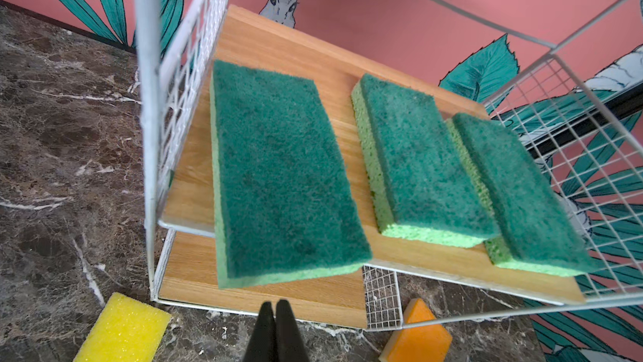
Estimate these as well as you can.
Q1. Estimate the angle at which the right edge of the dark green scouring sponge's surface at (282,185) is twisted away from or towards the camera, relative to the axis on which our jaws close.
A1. 16° away

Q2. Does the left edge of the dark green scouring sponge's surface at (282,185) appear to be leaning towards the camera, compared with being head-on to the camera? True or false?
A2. true

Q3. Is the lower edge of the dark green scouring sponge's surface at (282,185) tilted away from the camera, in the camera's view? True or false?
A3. false

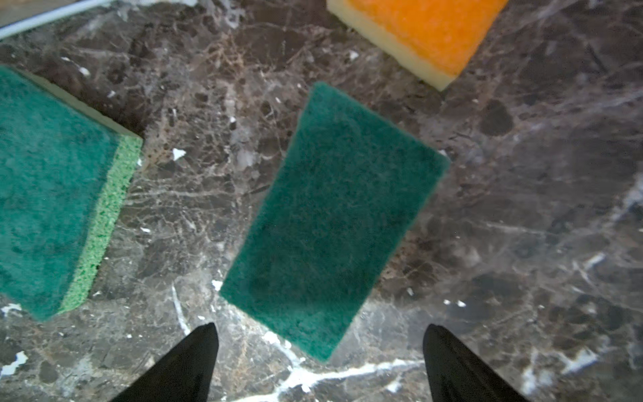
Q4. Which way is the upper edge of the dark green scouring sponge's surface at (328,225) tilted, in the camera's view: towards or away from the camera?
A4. towards

